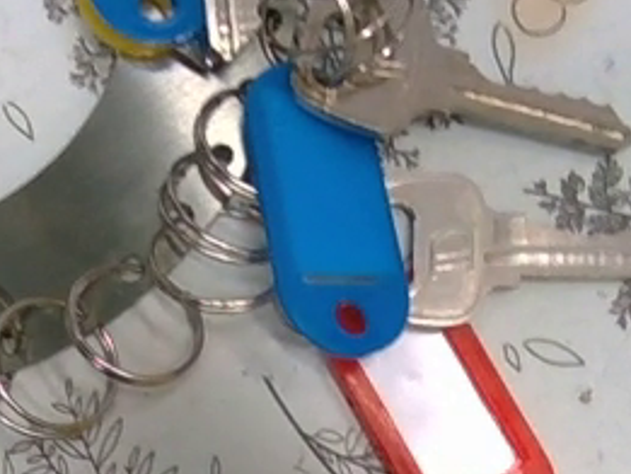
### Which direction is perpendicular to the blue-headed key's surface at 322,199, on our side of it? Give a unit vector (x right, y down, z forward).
(0.24, -0.41, -0.88)

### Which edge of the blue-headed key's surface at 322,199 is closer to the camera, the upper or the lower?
lower

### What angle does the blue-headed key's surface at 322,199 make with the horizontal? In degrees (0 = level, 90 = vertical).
17°

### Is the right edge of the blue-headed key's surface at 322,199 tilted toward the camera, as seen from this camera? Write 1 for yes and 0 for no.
0

